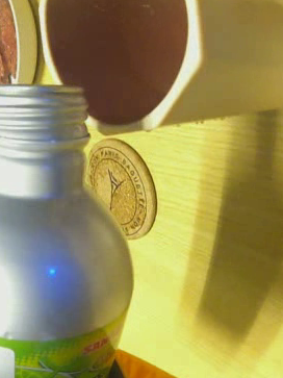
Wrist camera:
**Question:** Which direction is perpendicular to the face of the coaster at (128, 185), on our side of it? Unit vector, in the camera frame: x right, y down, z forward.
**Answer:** (-0.70, 0.29, -0.65)

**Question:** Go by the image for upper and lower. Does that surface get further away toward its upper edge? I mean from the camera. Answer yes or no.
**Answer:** no

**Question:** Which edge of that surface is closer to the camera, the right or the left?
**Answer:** the right edge

